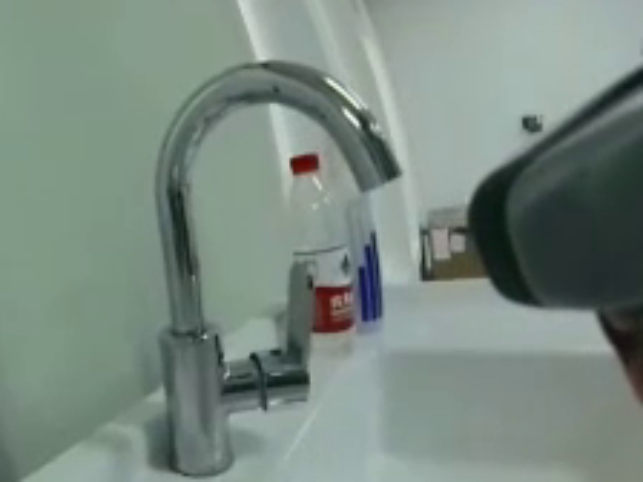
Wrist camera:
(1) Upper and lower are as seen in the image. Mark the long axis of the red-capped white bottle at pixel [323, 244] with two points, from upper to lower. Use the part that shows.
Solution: [296, 156] and [342, 334]
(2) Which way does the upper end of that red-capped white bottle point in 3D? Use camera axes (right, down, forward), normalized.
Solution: [-0.25, -0.97, 0.00]
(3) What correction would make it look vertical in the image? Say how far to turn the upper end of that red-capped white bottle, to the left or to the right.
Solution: turn it 14° right
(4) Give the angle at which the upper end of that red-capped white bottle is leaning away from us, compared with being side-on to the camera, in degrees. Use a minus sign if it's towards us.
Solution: 0
